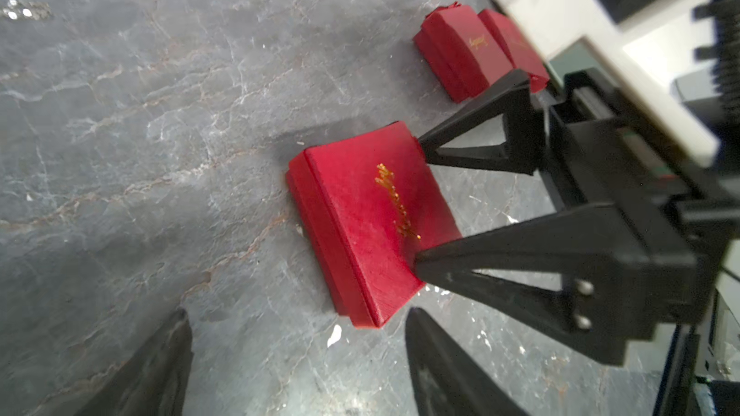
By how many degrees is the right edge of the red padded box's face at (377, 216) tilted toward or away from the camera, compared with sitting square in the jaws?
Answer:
29° away.
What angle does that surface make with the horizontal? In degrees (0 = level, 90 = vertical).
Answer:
1°.
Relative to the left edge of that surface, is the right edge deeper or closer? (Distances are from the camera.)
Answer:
Deeper.
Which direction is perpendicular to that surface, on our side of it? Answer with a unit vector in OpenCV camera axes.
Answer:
[0.65, -0.27, -0.71]
